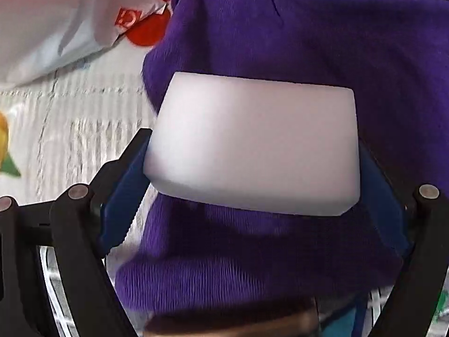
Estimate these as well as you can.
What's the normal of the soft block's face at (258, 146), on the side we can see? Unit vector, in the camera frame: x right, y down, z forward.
(-0.07, -0.32, -0.95)

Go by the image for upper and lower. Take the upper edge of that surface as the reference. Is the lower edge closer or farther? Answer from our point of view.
Closer

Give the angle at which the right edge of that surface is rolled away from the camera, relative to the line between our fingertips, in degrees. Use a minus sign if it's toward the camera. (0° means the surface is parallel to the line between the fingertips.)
0

